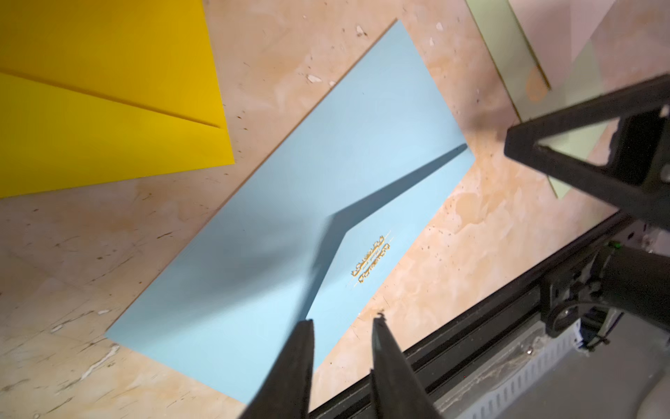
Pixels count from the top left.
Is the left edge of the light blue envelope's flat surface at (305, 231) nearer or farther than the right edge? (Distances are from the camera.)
nearer

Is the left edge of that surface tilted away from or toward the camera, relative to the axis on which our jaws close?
toward

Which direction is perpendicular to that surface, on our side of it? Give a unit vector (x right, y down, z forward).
(0.36, 0.19, -0.91)

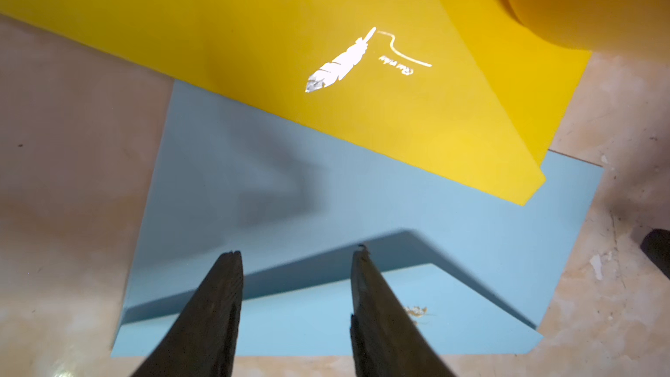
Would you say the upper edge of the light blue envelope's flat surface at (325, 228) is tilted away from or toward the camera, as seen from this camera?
toward

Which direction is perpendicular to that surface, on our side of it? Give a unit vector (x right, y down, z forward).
(0.39, 0.43, -0.81)

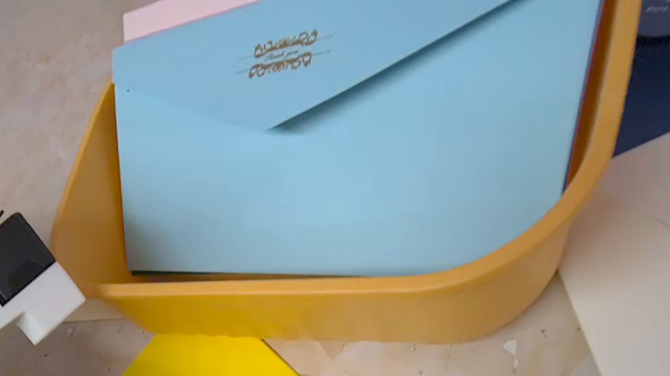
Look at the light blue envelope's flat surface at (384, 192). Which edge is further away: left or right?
left

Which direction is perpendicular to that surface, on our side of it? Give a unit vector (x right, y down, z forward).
(-0.37, 0.05, -0.93)

